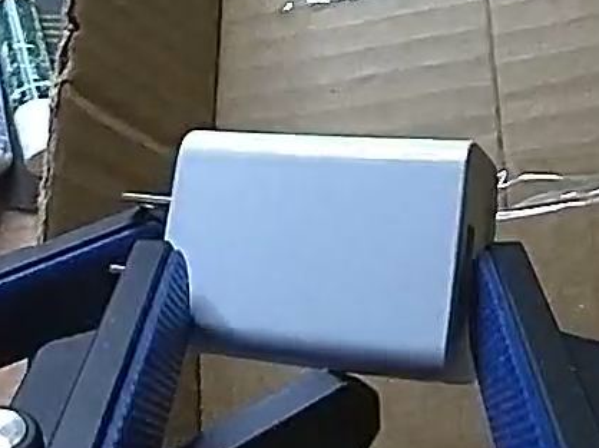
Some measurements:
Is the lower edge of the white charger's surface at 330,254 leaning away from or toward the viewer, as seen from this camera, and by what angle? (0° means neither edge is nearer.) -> toward the viewer by 9 degrees
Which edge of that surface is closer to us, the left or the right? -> the right edge
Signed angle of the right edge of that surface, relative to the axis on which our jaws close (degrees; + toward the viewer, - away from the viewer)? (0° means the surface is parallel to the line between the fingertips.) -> 21
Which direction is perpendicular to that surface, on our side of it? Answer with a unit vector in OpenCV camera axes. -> x=-0.37, y=-0.17, z=-0.91
